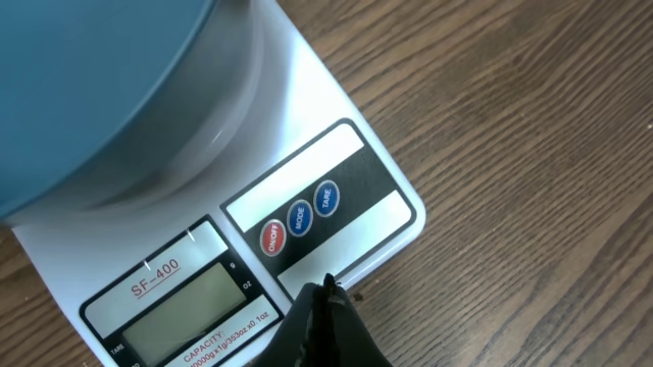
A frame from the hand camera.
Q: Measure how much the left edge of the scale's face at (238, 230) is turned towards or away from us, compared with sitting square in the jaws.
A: 3° towards.
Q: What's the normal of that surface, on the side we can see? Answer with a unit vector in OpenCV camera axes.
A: x=0.05, y=-0.02, z=-1.00
